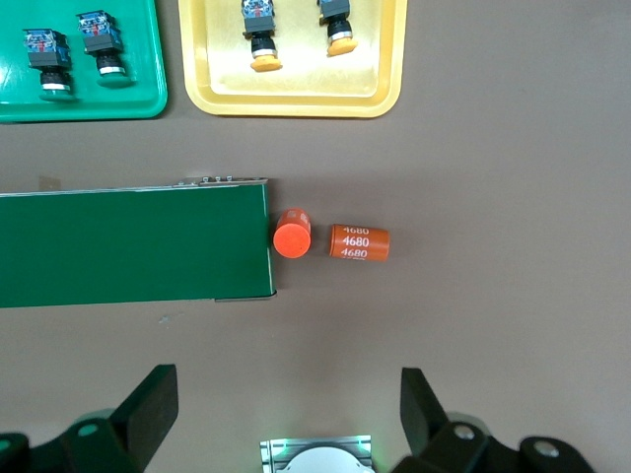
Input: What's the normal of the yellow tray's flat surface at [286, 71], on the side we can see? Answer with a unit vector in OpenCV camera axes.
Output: [0.02, 0.31, -0.95]
